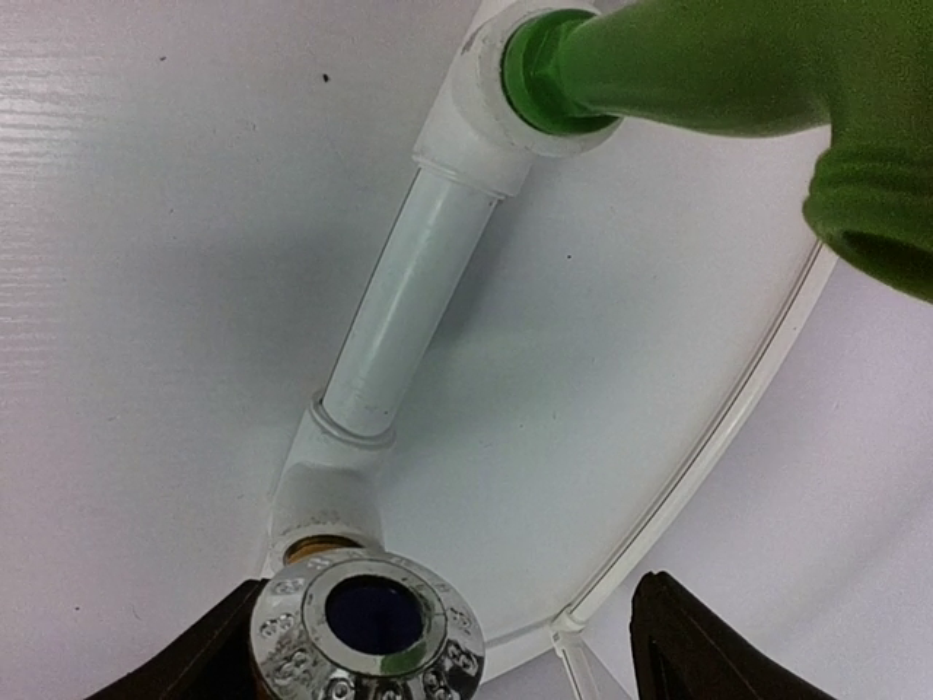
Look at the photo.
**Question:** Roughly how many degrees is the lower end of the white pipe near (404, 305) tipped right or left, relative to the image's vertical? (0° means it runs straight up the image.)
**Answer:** Left by 26 degrees

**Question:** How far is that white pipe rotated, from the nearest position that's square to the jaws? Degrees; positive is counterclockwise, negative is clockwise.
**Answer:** -27

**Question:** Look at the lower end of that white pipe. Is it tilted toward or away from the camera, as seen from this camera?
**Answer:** Away from the camera

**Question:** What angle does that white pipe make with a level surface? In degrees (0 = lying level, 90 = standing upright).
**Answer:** 1 degree

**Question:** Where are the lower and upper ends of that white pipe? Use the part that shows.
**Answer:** (346, 429) and (465, 181)

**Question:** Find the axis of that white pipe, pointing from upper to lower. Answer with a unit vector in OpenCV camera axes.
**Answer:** [-0.45, 0.84, 0.31]

